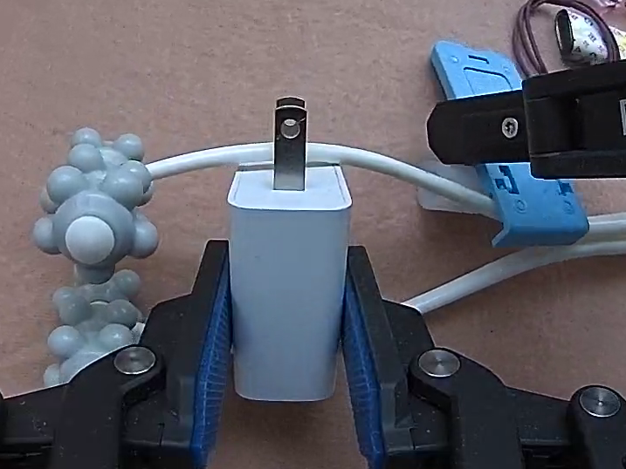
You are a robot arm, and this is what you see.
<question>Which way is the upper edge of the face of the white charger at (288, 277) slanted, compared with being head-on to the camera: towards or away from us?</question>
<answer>towards us</answer>
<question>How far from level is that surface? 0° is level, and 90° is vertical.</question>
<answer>29 degrees</answer>
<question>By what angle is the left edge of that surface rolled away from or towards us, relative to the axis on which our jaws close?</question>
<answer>away from us by 5 degrees</answer>
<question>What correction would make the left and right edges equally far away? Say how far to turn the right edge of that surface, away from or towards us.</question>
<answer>turn it away from us by 4 degrees</answer>
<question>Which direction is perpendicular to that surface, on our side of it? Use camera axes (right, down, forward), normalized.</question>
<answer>(-0.03, 0.22, -0.98)</answer>
